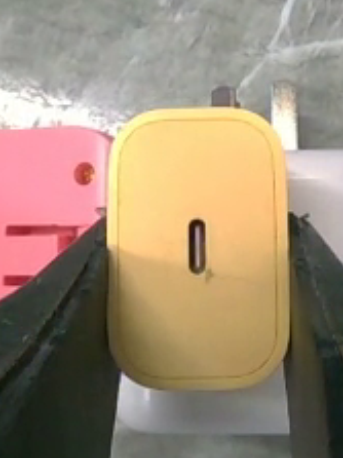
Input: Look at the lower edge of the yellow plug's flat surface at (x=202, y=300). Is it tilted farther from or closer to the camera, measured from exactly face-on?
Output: Farther from the camera.
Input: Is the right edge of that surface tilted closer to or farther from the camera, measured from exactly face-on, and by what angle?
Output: 4° closer to the camera.
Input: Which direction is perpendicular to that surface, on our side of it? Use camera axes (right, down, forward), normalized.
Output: [-0.11, 0.22, -0.97]
